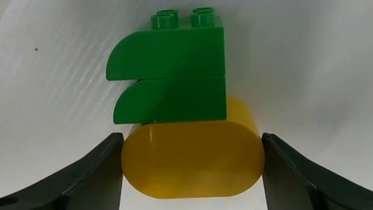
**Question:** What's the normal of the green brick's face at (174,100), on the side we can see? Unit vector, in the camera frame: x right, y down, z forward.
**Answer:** [-0.06, 0.33, -0.94]

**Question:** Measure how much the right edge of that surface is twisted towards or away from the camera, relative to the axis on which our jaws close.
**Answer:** 2 deg towards the camera

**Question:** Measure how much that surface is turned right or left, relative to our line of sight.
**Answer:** 6 deg left

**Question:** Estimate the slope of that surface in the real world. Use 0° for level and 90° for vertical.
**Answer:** 3 deg

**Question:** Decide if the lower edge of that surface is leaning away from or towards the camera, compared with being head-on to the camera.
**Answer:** away from the camera

